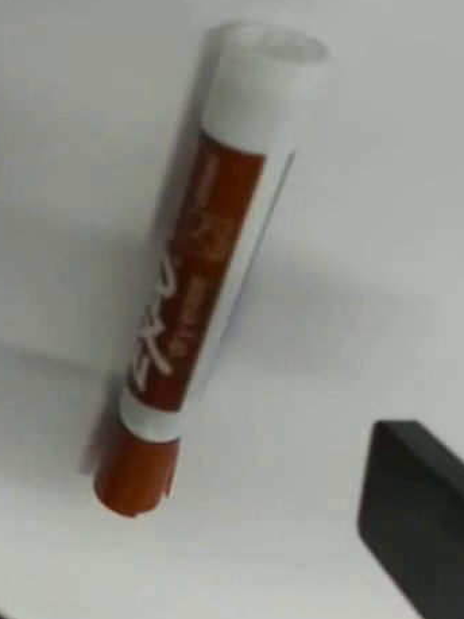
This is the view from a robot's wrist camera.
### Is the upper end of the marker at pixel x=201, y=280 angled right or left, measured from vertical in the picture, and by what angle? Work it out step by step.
Ends: upper x=286, y=28; lower x=123, y=515
Result: 18° right

